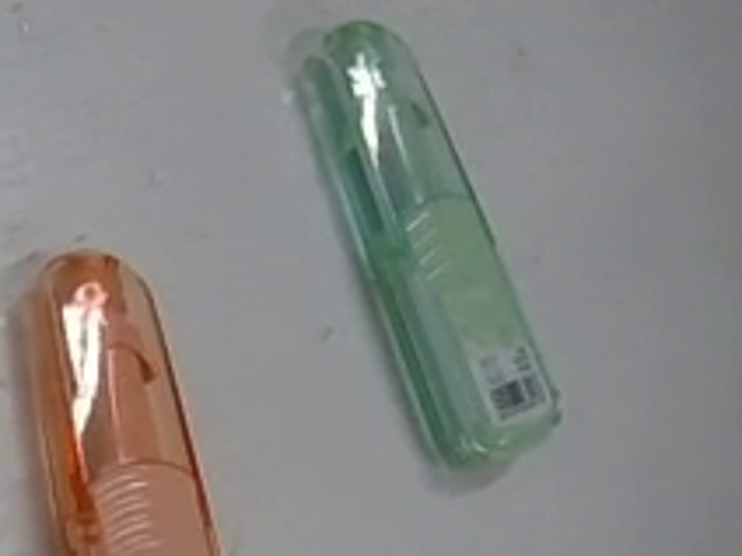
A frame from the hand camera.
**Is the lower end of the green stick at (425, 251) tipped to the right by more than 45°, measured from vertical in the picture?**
no

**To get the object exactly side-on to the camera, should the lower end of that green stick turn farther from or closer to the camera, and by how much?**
turn it farther from the camera by 11°

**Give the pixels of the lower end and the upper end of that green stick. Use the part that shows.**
(514, 462) and (329, 26)

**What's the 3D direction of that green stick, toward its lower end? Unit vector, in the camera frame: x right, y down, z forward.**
(0.41, 0.89, -0.18)

